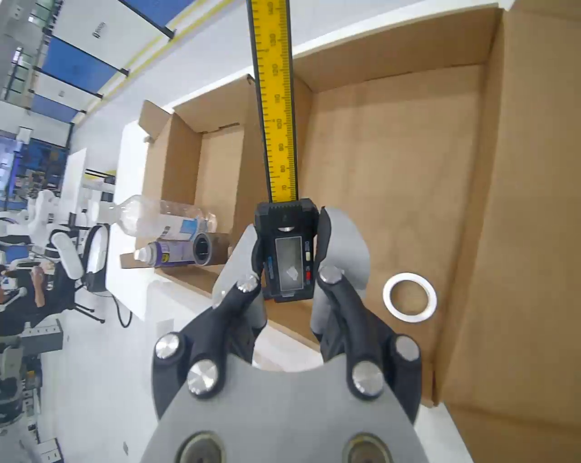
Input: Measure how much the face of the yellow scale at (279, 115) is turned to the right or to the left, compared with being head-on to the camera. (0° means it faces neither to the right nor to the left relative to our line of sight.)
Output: Right by 2 deg.
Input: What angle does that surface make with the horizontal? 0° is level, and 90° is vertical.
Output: 51 deg.
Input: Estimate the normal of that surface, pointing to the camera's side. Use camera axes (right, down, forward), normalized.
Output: (0.08, 0.51, -0.86)
